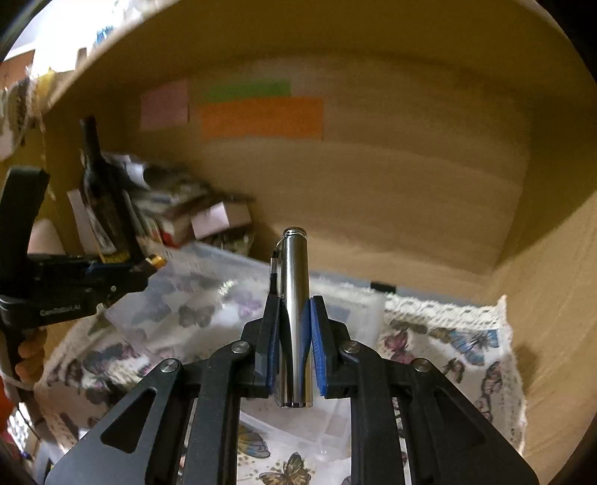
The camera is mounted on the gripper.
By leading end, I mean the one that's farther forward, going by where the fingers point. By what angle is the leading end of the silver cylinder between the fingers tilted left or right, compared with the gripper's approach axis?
0 deg

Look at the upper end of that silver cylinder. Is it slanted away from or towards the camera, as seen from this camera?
away from the camera

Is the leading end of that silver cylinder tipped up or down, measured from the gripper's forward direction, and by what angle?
32 deg up

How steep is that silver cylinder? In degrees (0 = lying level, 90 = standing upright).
14 deg

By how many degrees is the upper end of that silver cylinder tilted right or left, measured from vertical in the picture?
1 deg left

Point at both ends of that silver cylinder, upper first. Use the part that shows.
<293, 227> and <296, 407>

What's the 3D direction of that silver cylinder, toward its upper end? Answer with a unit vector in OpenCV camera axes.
(-0.02, -0.72, 0.69)

